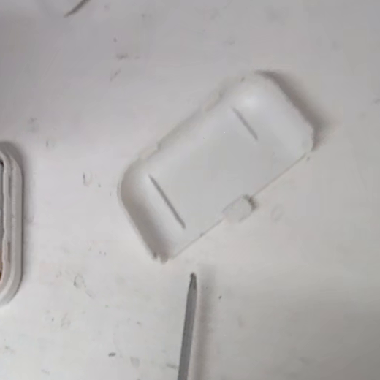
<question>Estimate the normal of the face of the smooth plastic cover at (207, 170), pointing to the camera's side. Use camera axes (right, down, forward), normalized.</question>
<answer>x=-0.23, y=-0.39, z=-0.89</answer>
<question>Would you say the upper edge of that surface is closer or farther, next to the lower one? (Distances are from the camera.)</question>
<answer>farther</answer>
